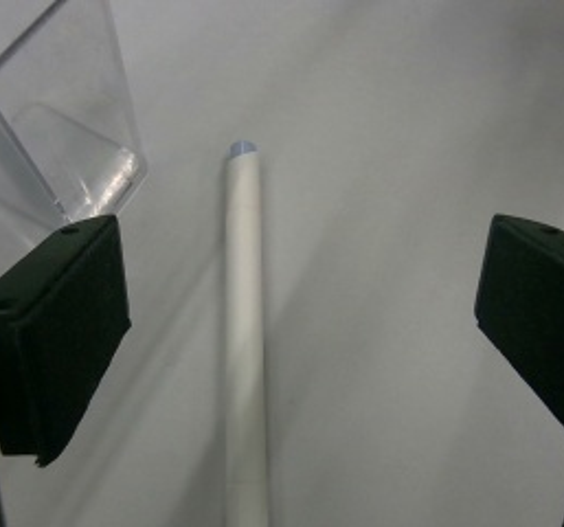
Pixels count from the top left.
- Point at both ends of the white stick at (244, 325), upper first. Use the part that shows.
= (244, 141) and (244, 526)
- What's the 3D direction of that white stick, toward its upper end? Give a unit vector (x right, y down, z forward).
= [-0.03, -0.95, 0.32]
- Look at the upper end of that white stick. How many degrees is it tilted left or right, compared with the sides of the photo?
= 0°
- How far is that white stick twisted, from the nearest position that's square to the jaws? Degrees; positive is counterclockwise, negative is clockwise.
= 1
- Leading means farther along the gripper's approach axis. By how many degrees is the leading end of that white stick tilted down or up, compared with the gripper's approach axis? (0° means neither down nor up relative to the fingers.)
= 54° up
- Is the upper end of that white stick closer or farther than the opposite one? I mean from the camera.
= Farther
